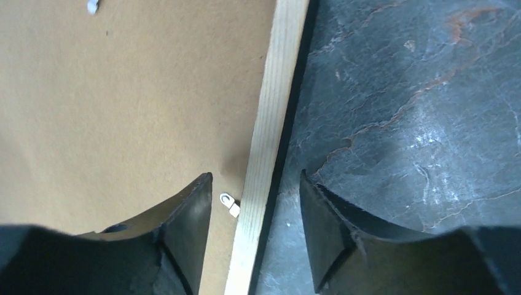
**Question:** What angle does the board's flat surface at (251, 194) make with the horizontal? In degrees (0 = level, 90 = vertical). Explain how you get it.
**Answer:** Normal (right, down, forward): (-0.31, 0.28, -0.91)
Up: (-0.34, 0.23, -0.91)
Result: 4°

